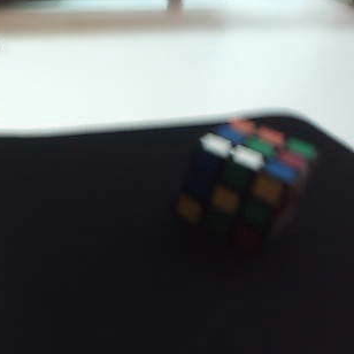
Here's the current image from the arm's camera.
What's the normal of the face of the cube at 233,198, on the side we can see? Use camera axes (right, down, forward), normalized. [-0.42, 0.37, -0.83]
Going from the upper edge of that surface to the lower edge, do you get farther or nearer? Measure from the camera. farther
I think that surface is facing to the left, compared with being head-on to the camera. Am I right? yep
